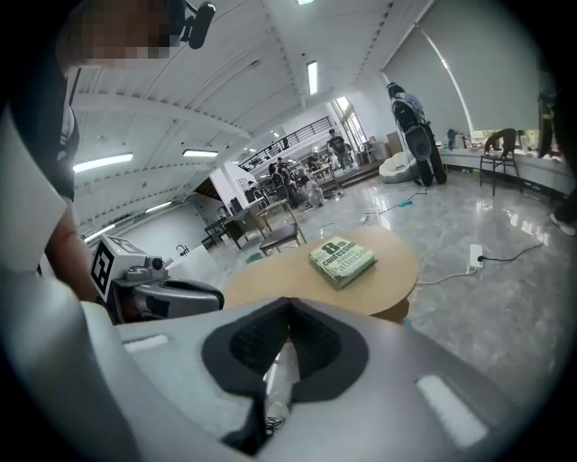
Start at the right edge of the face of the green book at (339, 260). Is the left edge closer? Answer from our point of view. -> No
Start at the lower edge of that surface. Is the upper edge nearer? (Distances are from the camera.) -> No
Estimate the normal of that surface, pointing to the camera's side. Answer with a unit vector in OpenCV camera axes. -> x=-0.45, y=-0.83, z=-0.32
